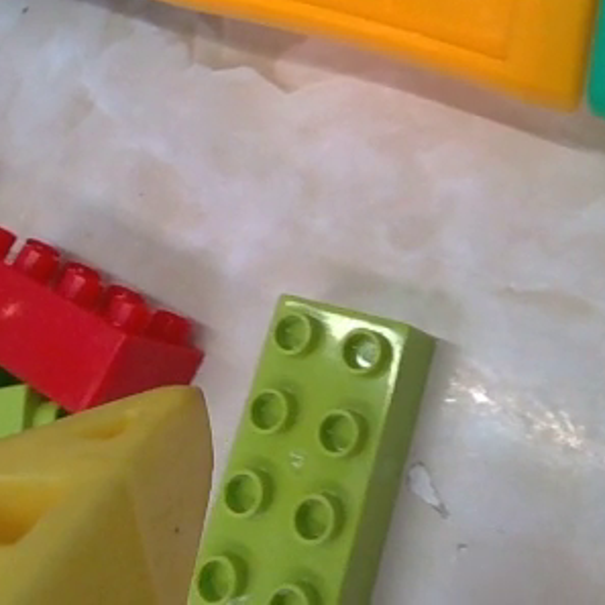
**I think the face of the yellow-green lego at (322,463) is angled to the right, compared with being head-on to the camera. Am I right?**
No

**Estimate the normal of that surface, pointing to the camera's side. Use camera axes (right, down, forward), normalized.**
x=-0.40, y=-0.19, z=-0.90

